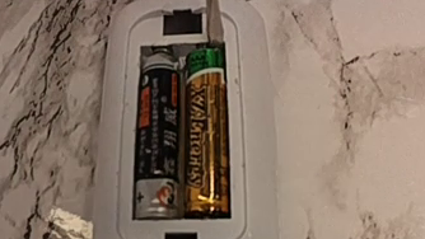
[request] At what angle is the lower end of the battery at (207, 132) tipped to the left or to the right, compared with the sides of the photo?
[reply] 0 deg
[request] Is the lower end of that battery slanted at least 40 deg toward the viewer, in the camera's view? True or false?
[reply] False
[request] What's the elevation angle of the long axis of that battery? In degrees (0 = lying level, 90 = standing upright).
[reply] 2 deg
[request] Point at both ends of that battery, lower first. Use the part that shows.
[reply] (206, 218) and (206, 47)
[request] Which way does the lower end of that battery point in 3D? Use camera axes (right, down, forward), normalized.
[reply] x=0.00, y=0.90, z=-0.44
